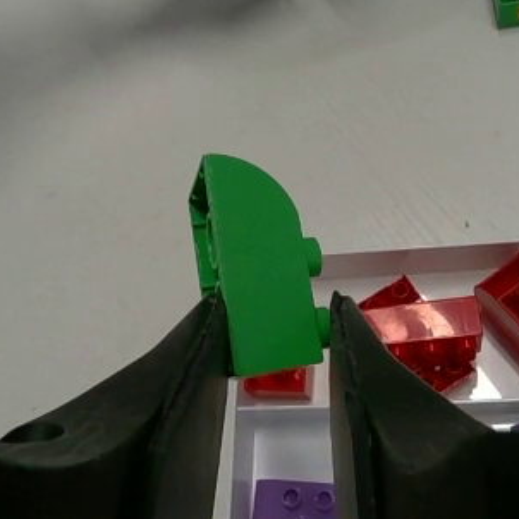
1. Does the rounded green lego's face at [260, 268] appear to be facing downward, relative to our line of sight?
No.
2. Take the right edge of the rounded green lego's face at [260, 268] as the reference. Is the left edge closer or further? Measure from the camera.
Closer.
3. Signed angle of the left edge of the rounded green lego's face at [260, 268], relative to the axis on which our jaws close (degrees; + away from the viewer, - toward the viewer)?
-16
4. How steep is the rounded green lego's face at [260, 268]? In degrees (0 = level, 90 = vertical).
28°.
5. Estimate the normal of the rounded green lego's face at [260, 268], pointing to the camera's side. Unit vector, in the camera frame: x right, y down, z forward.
x=0.21, y=-0.26, z=-0.94
